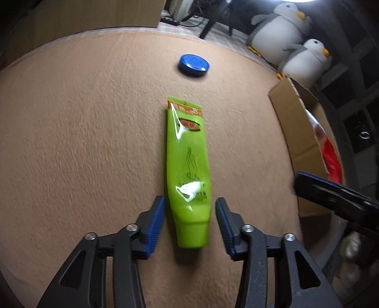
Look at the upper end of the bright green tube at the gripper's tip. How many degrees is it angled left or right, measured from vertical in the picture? left by 4°
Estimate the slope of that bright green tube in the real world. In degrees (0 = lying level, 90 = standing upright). 5°
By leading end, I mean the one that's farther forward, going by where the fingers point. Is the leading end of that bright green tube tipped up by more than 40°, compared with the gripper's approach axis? yes
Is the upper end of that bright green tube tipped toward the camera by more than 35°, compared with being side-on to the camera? no
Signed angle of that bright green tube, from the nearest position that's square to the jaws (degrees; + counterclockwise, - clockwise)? 5
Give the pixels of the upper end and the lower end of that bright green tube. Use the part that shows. (183, 95) and (194, 248)
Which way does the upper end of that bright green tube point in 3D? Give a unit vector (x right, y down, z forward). (-0.07, -0.90, 0.44)
